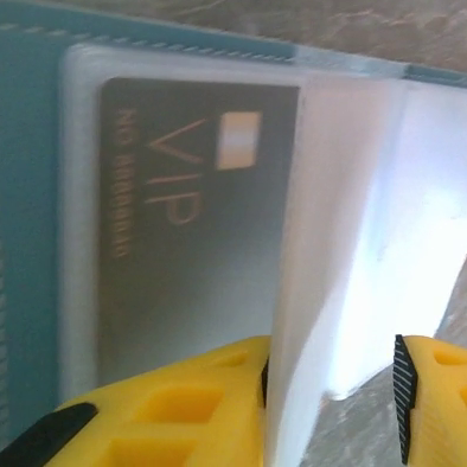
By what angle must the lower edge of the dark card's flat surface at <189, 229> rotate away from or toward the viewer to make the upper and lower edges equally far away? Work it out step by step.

Normal (right, down, forward): (0.55, 0.41, -0.73)
Result: Turn it toward the viewer by 27°.

